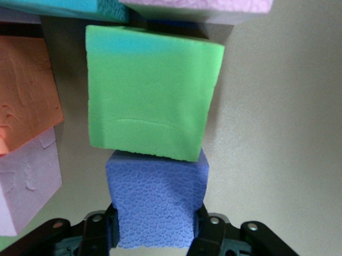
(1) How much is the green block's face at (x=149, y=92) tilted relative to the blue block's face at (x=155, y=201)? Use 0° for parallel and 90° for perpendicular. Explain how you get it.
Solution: Normal (right, down, forward): (-0.05, 0.43, -0.90)
Other normal: (0.02, 0.29, -0.96)
Result: 9 degrees.
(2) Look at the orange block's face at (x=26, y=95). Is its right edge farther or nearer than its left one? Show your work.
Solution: Normal (right, down, forward): (1.00, -0.01, -0.05)
Result: Farther.
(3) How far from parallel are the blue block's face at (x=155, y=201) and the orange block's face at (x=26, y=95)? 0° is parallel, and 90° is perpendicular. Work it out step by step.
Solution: Normal (right, down, forward): (0.02, 0.29, -0.96)
Other normal: (1.00, -0.01, -0.05)
Result: 86 degrees.
